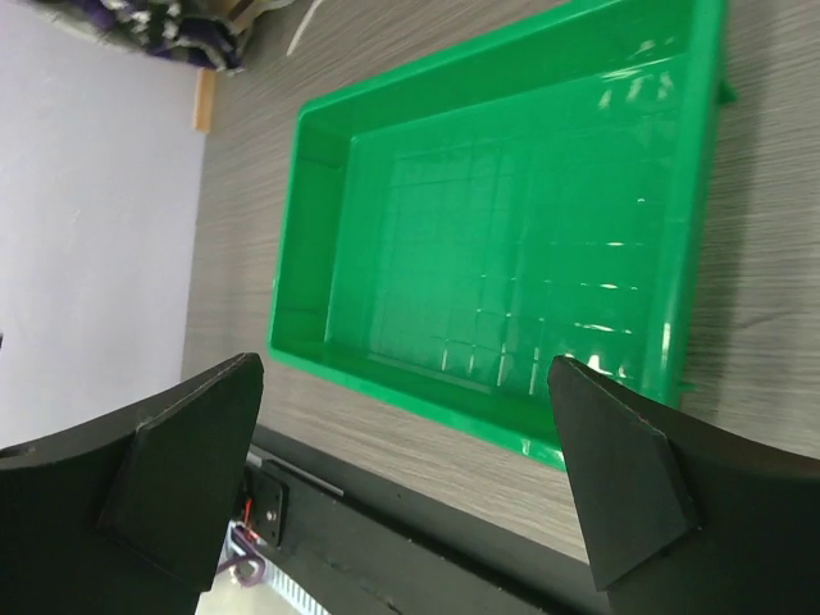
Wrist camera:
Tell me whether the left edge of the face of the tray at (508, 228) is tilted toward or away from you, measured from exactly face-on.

Away from me.

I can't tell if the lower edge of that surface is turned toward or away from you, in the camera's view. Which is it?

Toward me.

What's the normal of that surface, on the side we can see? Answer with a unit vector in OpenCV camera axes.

x=-0.74, y=-0.09, z=-0.67

